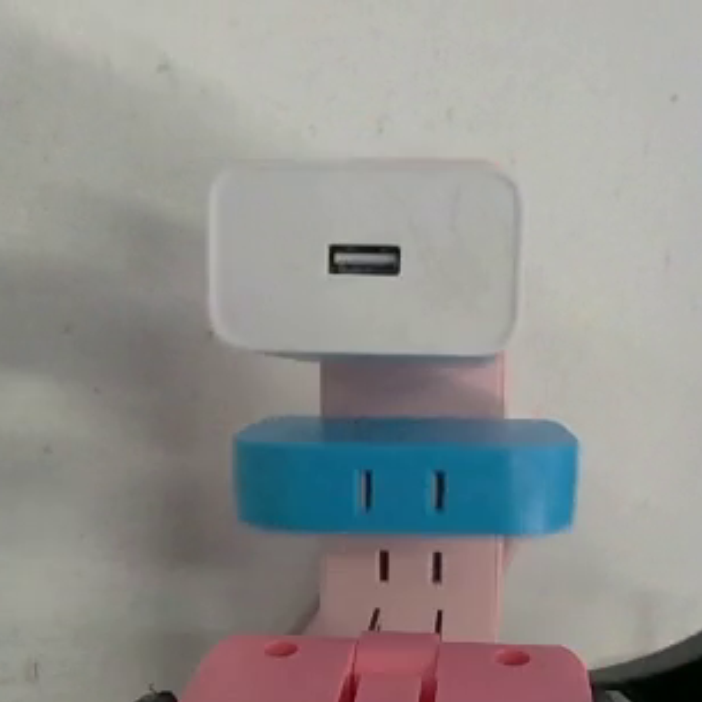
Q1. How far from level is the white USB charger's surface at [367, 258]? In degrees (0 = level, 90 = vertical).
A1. 51°

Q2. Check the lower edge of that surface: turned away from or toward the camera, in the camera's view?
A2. toward the camera

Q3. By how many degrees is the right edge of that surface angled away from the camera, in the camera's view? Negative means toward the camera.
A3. -3

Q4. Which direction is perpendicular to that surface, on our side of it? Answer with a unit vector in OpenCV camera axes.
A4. x=-0.08, y=-0.07, z=-0.99

